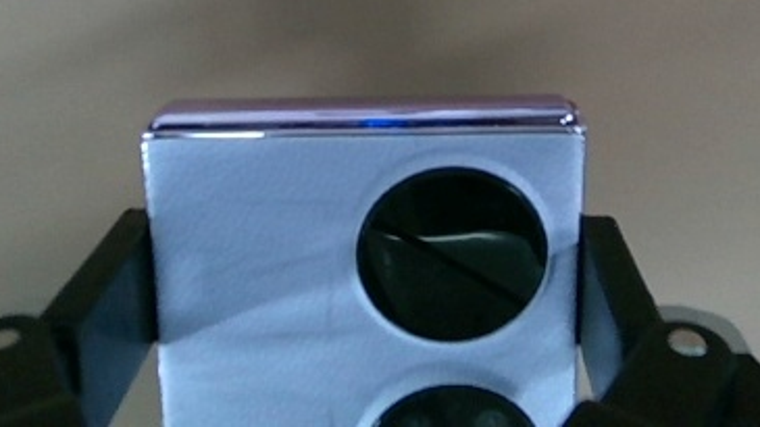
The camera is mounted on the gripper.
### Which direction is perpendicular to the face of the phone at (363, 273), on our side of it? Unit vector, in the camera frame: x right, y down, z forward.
x=-0.07, y=0.44, z=-0.89

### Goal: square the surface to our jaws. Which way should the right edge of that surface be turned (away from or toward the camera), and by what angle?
turn it 1° away from the camera

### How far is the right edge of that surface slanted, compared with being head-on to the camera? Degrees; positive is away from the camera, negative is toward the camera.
-6

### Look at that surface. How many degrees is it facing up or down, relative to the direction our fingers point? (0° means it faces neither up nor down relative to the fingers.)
2° down

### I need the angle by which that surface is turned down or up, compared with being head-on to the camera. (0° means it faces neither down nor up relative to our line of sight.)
30° down

